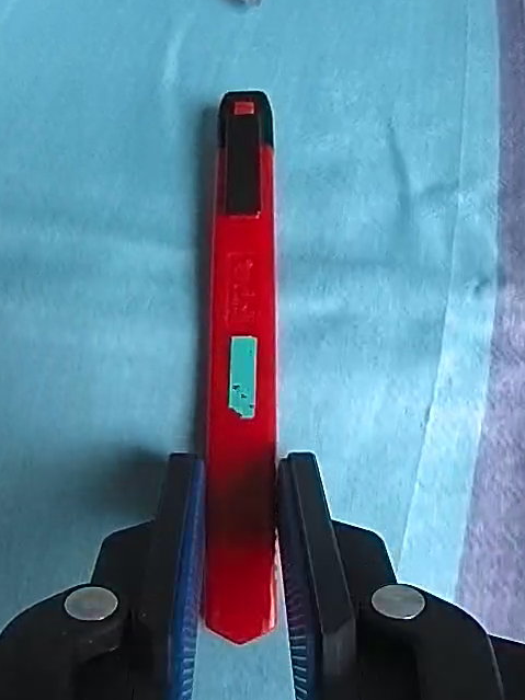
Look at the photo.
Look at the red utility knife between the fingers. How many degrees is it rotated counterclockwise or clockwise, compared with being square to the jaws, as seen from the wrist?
Clockwise by 1 deg.
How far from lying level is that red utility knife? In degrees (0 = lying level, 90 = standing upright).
1 deg.
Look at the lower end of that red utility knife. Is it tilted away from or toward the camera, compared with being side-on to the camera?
Toward the camera.
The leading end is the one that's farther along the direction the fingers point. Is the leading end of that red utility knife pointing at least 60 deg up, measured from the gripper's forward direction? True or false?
False.
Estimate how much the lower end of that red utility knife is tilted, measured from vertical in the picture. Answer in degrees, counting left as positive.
1
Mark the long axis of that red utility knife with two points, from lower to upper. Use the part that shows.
(x=235, y=643) and (x=245, y=92)
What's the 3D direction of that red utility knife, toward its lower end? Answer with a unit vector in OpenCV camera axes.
[-0.01, 0.94, -0.35]
